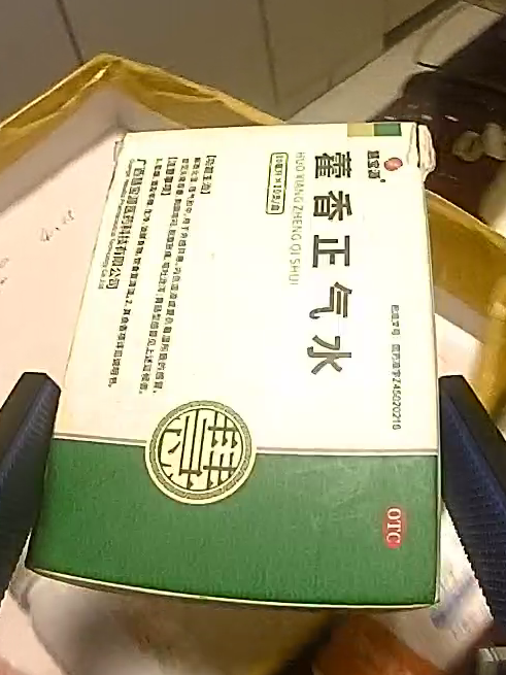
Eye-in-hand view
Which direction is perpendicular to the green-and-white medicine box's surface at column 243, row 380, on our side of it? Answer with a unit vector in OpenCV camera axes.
x=-0.14, y=-0.41, z=-0.90
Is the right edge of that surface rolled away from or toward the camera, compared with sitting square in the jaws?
Toward the camera.
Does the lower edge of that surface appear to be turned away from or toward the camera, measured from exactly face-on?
Toward the camera.
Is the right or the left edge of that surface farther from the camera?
The left edge.
